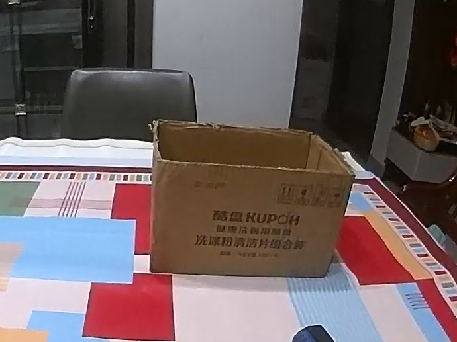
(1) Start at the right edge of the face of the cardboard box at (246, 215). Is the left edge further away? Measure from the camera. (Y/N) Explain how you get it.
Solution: Normal (right, down, forward): x=0.14, y=0.42, z=-0.90
Result: N
